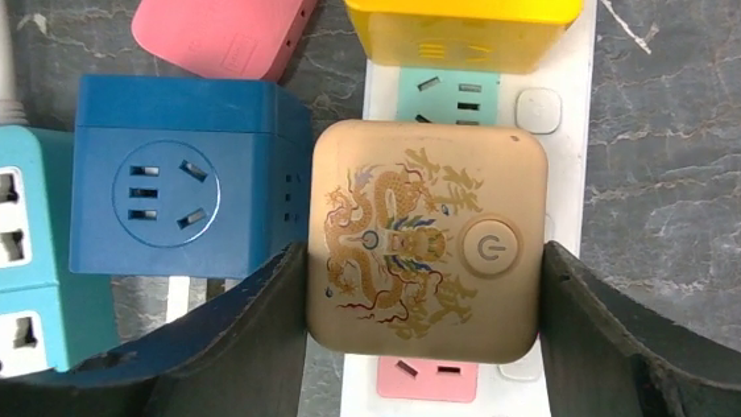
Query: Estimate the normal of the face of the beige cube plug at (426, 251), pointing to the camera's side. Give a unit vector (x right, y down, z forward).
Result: (-0.14, 0.00, -0.99)
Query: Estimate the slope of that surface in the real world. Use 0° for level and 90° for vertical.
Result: 3 degrees
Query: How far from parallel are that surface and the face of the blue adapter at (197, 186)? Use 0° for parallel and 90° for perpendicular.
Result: 3 degrees
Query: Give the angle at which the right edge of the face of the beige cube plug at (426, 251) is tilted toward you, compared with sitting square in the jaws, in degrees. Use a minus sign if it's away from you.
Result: 2
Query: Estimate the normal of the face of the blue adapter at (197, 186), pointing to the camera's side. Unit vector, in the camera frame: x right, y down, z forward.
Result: (-0.09, 0.01, -1.00)
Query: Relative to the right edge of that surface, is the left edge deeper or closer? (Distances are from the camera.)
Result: Deeper
